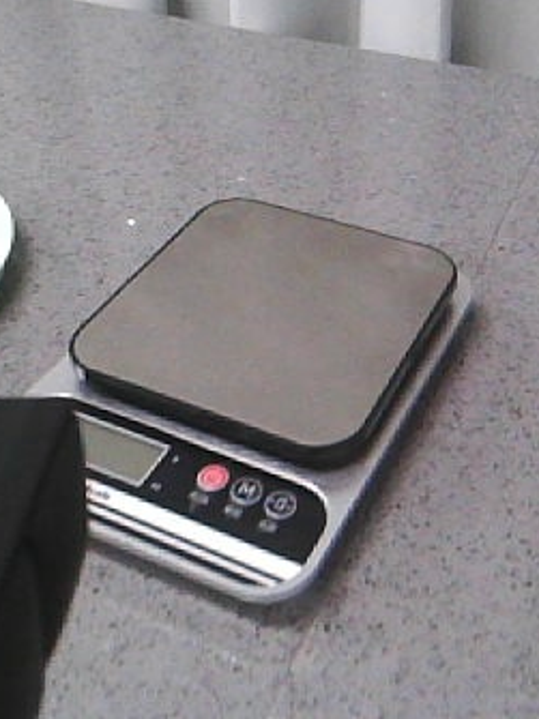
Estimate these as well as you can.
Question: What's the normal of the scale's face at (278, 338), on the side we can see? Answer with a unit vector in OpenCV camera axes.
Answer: [-0.03, -0.74, -0.68]

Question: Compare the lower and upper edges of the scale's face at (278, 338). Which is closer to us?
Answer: Lower.

